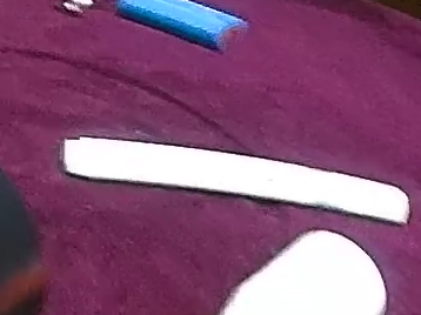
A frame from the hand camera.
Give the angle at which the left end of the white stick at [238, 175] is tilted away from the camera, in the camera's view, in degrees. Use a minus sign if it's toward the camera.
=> -23
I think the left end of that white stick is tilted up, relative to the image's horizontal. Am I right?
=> yes
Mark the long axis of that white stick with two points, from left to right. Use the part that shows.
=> [63, 153] and [410, 212]
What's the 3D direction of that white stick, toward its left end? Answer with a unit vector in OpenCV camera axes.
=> x=-0.94, y=-0.12, z=-0.33
